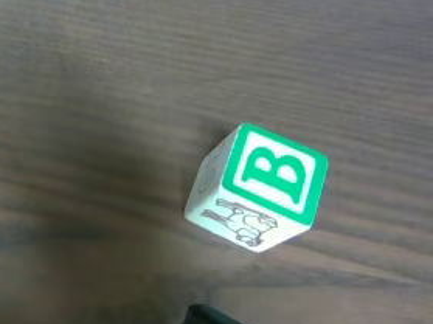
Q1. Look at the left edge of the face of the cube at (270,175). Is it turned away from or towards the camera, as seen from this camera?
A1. Towards the camera.

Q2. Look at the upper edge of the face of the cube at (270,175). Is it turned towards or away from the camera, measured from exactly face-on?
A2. Away from the camera.

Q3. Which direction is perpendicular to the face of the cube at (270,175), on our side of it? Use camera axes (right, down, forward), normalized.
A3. x=0.42, y=-0.41, z=-0.81

